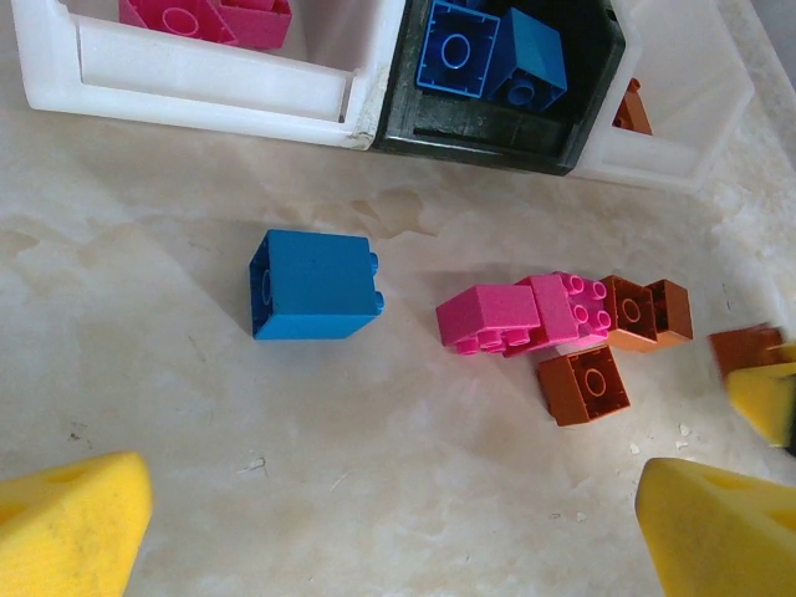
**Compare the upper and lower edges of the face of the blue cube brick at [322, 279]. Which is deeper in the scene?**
the upper edge

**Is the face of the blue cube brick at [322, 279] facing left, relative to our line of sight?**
no

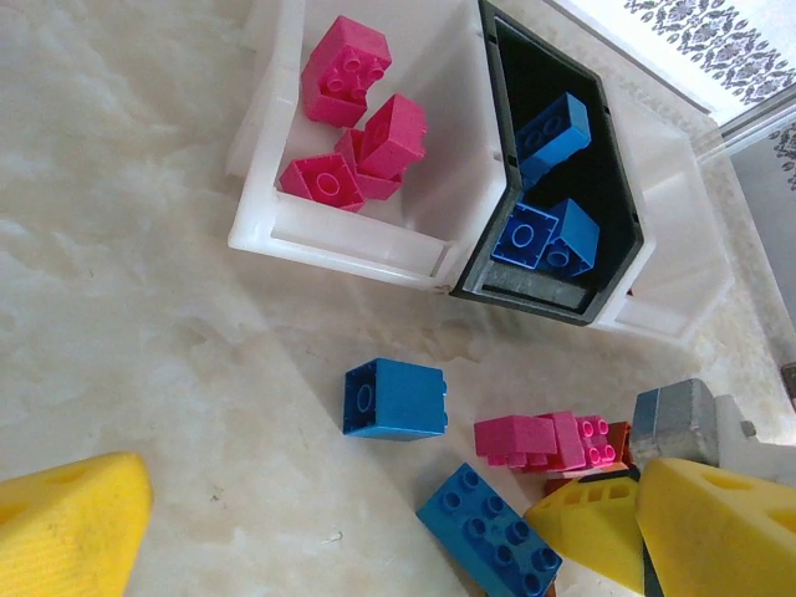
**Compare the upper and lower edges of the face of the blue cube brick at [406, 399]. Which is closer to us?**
the lower edge

